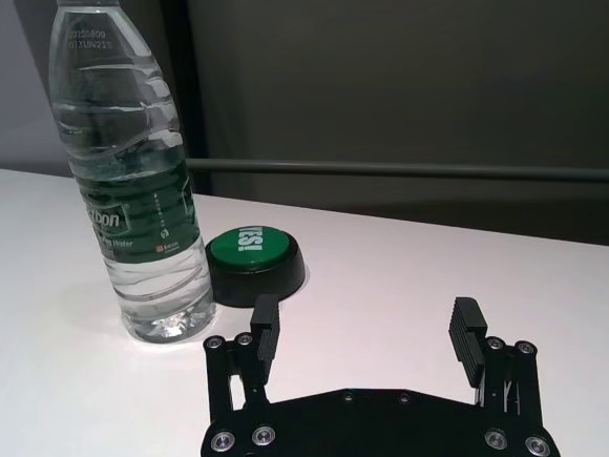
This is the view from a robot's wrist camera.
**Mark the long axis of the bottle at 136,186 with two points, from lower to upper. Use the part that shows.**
177,340 and 86,0

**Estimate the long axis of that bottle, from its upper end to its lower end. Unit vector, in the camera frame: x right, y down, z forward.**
x=0.06, y=0.90, z=0.42

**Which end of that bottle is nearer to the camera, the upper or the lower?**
Upper.

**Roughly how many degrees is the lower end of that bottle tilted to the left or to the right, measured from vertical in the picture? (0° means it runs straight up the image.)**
Right by 15 deg.

